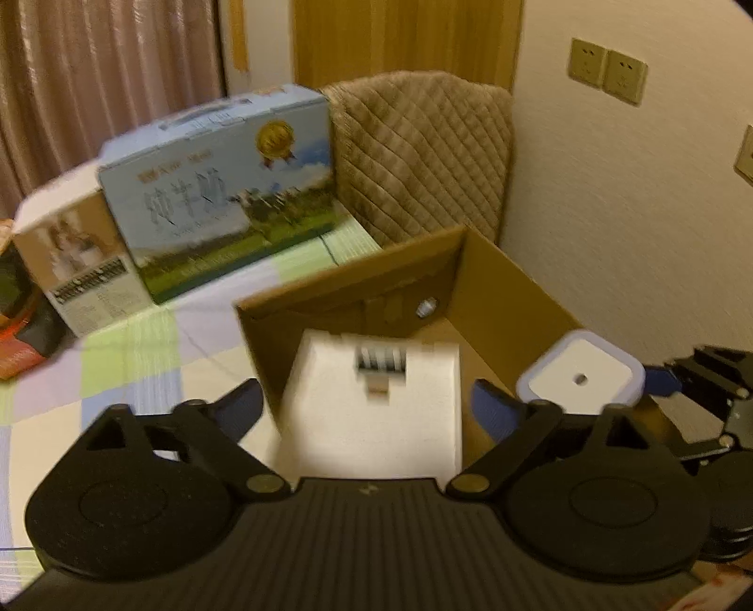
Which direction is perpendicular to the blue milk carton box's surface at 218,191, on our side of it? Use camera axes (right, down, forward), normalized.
(0.56, 0.62, -0.55)
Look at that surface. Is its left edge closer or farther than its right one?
closer
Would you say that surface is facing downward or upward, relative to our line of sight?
downward
